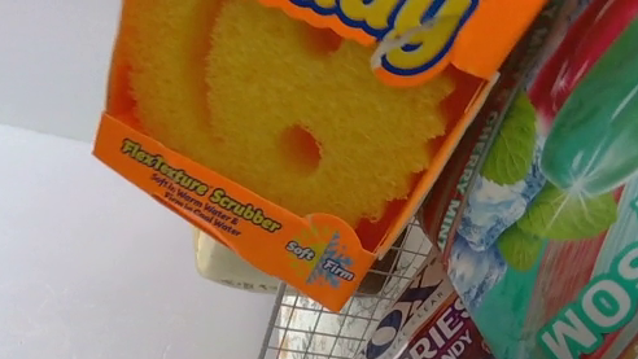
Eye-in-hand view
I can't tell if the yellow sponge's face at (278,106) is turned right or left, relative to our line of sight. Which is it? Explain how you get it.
Normal (right, down, forward): x=-0.25, y=0.20, z=-0.95
Result: Left
